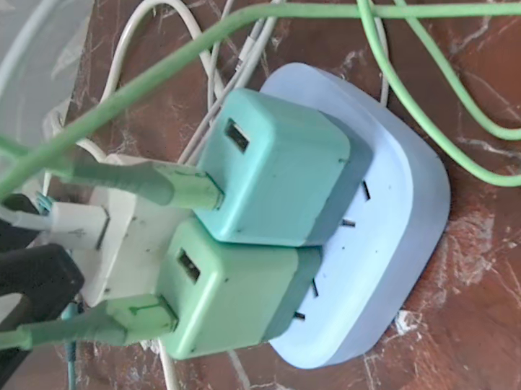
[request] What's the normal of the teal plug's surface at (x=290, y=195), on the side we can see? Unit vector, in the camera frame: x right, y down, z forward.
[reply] x=0.42, y=0.58, z=-0.70
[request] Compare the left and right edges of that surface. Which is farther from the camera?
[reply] the right edge
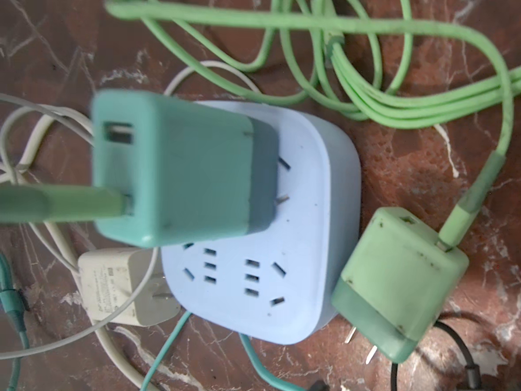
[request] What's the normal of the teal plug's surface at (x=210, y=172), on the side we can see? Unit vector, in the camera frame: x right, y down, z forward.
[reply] x=0.74, y=0.12, z=-0.66
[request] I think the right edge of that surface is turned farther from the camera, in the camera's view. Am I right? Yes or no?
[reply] yes
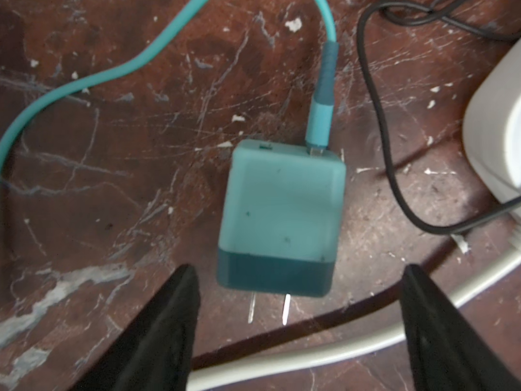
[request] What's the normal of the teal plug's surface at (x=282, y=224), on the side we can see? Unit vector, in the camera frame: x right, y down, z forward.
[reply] x=-0.04, y=0.27, z=-0.96
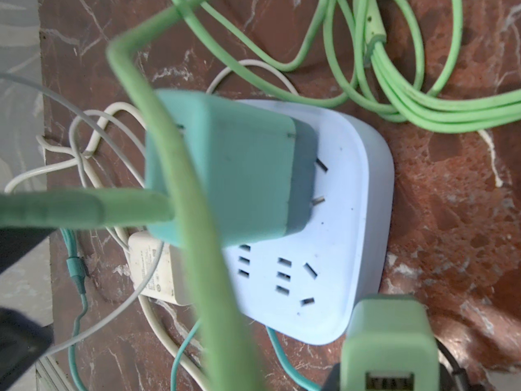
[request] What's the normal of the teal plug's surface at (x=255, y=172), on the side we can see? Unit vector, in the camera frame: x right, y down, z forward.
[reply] x=0.68, y=0.17, z=-0.72
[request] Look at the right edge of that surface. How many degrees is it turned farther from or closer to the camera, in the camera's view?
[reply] 42 deg farther from the camera
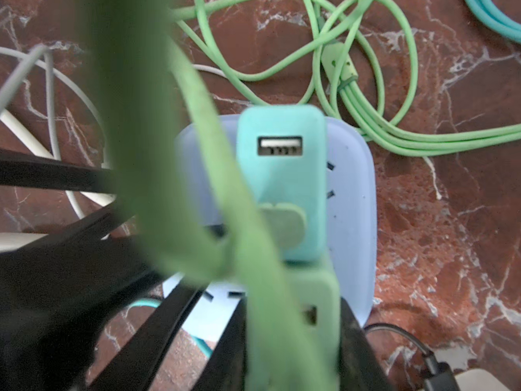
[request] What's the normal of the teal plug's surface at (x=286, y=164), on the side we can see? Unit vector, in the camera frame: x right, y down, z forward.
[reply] x=-0.16, y=0.01, z=-0.99
